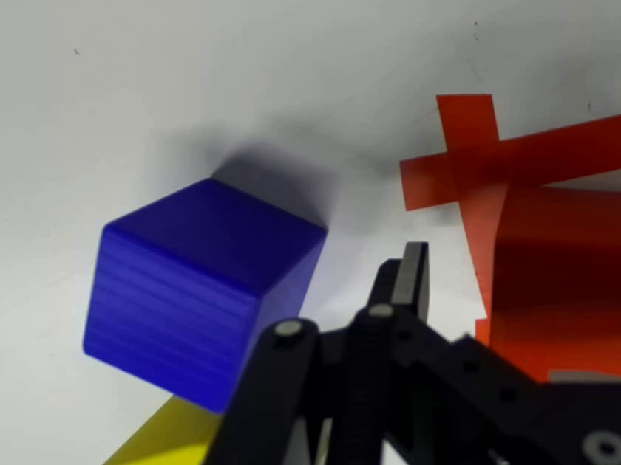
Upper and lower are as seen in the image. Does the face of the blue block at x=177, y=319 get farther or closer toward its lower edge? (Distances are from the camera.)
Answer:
Farther.
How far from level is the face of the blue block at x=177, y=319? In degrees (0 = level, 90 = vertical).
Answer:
2 deg.
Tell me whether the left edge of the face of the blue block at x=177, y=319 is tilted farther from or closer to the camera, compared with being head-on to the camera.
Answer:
Farther.
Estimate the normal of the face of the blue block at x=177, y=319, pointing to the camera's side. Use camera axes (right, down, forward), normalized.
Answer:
(-0.40, 0.35, -0.85)
